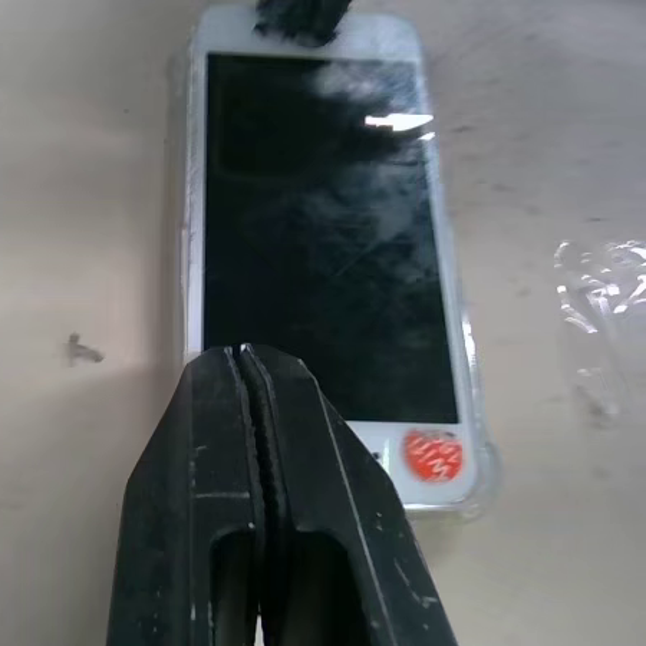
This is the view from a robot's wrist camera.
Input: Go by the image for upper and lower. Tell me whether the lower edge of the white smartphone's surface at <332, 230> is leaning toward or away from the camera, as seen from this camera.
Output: Toward the camera.
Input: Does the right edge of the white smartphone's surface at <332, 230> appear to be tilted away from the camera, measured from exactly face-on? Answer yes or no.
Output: Yes.
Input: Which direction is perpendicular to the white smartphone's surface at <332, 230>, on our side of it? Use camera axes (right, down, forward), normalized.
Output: x=0.25, y=-0.34, z=-0.90
